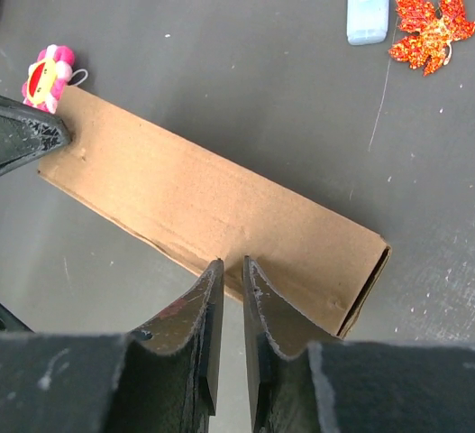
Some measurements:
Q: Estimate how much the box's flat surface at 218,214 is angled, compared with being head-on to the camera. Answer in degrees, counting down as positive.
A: -4
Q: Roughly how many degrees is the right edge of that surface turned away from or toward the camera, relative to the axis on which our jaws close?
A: Toward by 20°
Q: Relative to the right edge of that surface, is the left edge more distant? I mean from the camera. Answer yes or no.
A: Yes
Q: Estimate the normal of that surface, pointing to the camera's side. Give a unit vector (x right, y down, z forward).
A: x=-0.35, y=-0.06, z=-0.93
